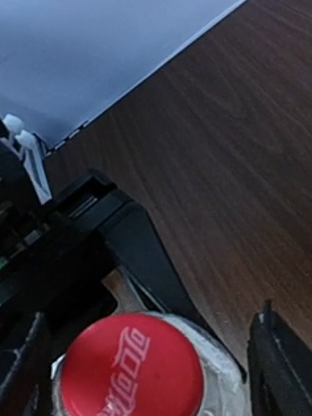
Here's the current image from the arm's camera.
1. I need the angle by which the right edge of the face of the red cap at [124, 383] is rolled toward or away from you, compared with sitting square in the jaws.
Toward by 5 deg
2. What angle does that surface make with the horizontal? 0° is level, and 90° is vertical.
24 deg
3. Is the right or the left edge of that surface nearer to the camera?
Right
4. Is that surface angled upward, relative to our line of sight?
Yep
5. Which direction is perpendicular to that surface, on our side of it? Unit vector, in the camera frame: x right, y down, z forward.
x=-0.08, y=-0.51, z=-0.86
